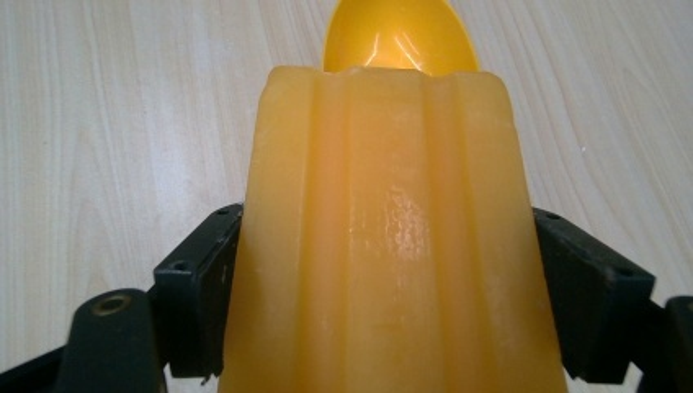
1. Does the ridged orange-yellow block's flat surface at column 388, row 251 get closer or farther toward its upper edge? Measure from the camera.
farther
